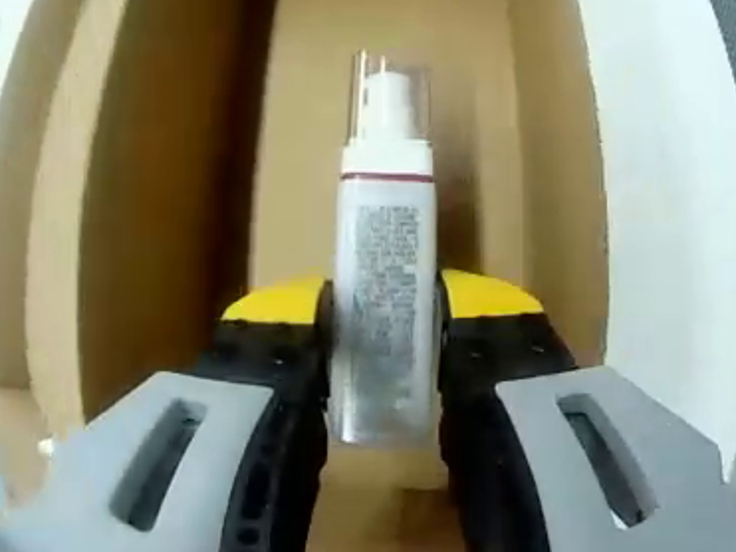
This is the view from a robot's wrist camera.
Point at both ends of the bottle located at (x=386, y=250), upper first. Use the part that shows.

(x=393, y=53) and (x=378, y=443)

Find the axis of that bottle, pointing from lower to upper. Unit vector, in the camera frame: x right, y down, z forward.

[0.05, -1.00, 0.08]

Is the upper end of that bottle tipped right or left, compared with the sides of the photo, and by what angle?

right by 2°

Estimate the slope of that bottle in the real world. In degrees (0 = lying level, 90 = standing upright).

8°

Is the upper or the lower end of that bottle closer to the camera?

lower

